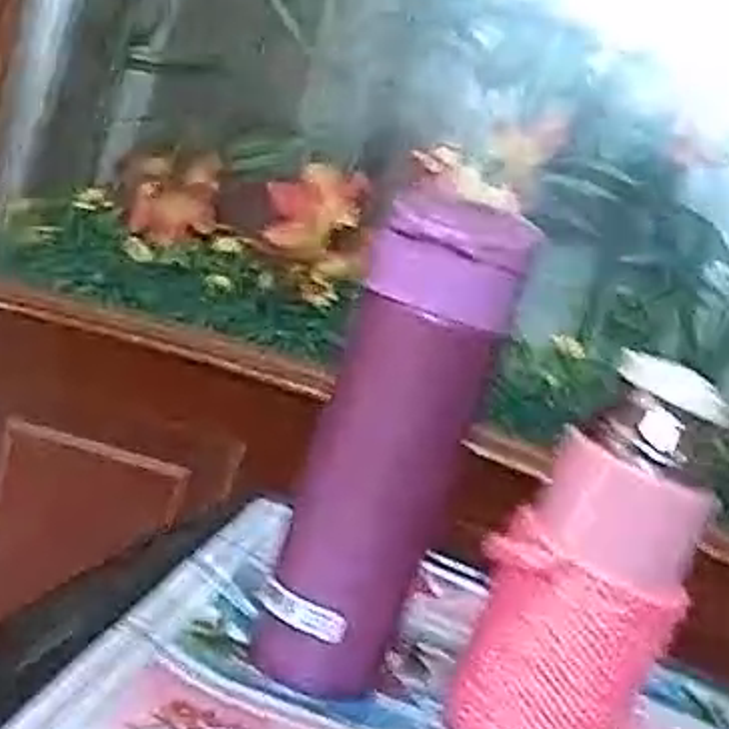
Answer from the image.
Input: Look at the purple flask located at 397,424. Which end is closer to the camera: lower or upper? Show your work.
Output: Ends: upper 486,157; lower 306,696
Axis, lower to upper (right, down, forward): x=0.30, y=-0.95, z=-0.13
Result: upper
